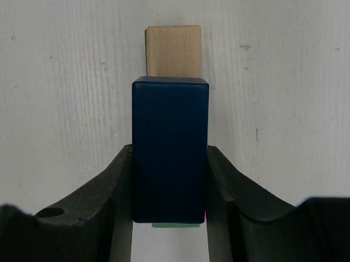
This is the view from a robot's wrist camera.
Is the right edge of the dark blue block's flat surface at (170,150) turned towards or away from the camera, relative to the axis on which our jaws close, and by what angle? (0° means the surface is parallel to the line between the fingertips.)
Away by 1°.
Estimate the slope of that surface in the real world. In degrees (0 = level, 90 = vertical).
5°.
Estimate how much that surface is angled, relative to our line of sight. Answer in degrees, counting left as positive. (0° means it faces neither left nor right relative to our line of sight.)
0
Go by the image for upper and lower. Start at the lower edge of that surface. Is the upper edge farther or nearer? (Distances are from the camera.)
Nearer.
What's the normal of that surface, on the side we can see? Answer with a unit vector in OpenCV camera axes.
(0.02, 0.16, -0.99)
